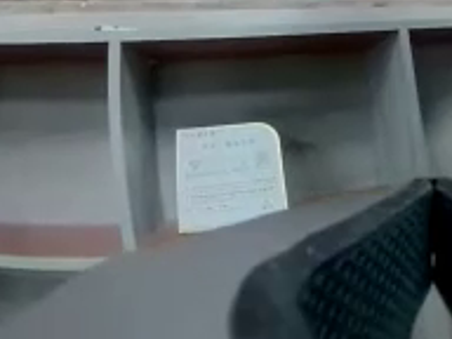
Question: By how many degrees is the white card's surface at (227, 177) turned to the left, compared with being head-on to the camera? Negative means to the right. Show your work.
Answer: Normal (right, down, forward): [-0.18, -0.20, -0.96]
Result: 10

